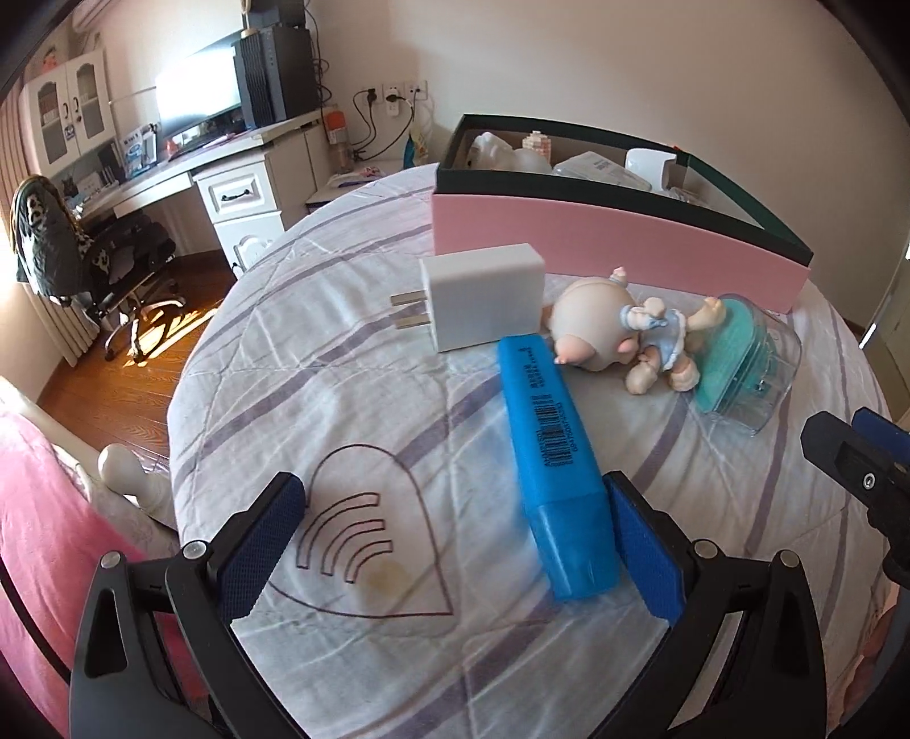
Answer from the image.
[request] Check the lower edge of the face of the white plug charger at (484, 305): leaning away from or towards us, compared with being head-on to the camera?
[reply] away
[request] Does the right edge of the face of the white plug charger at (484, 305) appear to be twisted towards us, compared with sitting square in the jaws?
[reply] no
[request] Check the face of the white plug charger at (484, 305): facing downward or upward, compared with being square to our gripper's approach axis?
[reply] down
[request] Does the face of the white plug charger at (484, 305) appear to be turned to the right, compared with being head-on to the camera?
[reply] yes
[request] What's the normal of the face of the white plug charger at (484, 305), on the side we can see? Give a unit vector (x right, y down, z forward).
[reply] [0.23, 0.62, -0.75]
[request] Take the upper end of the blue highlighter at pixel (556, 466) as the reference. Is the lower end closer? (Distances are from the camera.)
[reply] yes
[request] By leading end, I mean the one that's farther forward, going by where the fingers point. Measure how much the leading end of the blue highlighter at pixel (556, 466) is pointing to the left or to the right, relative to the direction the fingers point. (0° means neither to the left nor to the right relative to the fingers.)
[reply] 5 degrees left
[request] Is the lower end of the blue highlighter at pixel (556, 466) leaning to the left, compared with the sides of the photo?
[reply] no
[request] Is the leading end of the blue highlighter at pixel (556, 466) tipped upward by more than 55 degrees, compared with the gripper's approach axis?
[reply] no
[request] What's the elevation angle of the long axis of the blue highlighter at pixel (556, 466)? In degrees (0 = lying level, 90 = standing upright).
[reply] 1 degree
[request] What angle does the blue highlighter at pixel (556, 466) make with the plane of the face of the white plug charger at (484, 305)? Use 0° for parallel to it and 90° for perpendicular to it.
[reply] 78 degrees
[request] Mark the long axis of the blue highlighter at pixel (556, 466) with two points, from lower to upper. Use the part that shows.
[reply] (584, 600) and (518, 332)
